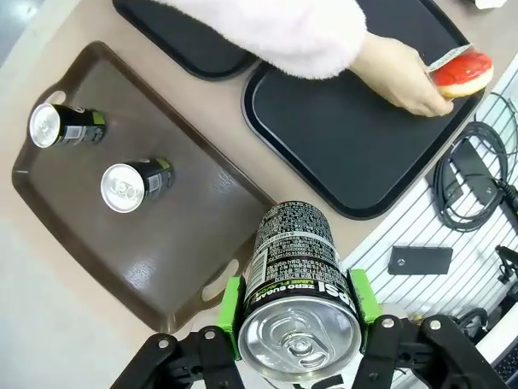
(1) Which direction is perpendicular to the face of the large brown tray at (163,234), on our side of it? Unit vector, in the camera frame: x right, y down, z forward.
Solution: x=-0.03, y=0.19, z=-0.98
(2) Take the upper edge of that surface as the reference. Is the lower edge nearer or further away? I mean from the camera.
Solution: further away
